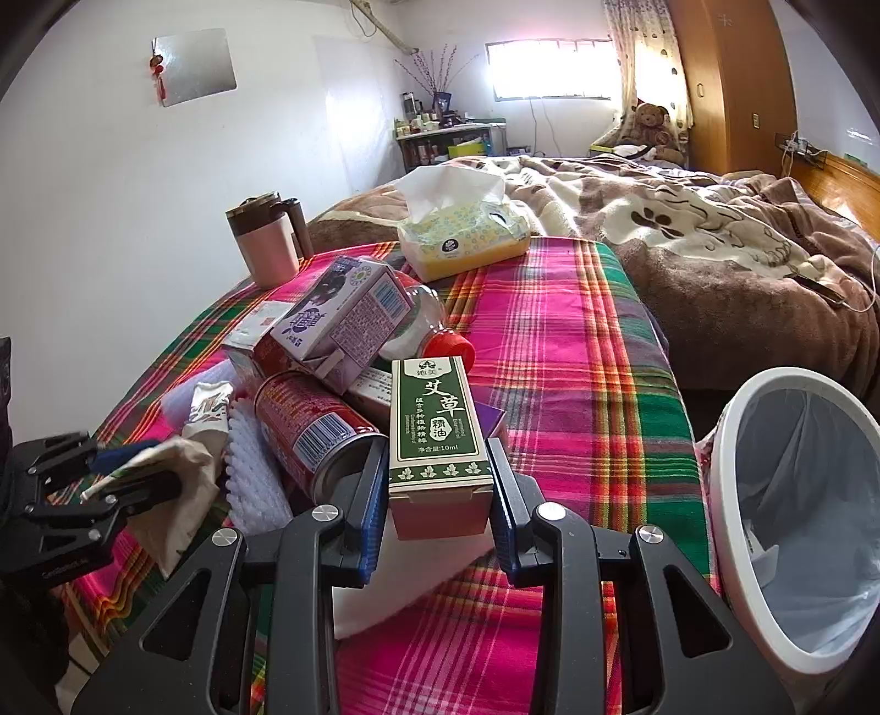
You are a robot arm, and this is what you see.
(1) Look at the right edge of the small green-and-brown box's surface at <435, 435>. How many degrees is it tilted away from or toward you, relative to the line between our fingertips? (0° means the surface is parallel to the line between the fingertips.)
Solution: 2° toward
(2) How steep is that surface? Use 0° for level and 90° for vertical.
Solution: 8°
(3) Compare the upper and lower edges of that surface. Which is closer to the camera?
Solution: lower
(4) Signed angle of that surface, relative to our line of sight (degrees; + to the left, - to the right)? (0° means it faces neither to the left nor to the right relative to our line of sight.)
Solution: 2
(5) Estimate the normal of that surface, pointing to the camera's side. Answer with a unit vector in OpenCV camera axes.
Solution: (-0.02, -0.80, -0.60)
